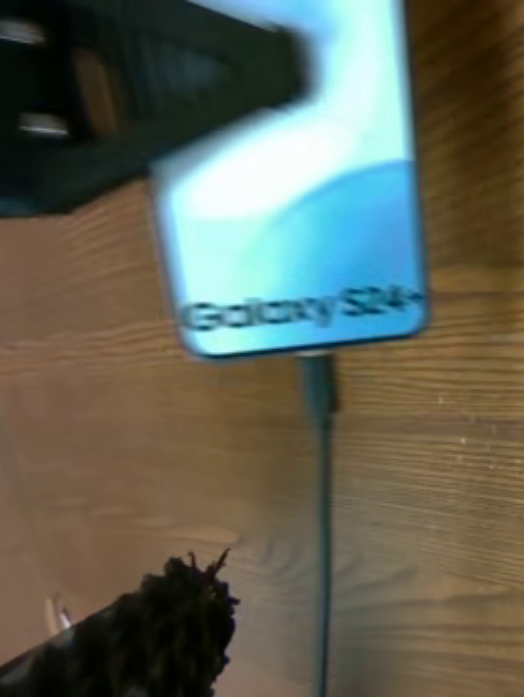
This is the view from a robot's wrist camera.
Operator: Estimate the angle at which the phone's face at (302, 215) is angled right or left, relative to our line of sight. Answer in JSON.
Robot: {"direction": "left", "degrees": 6}
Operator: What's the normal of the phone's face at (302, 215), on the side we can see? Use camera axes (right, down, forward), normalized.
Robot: x=-0.16, y=0.20, z=-0.97
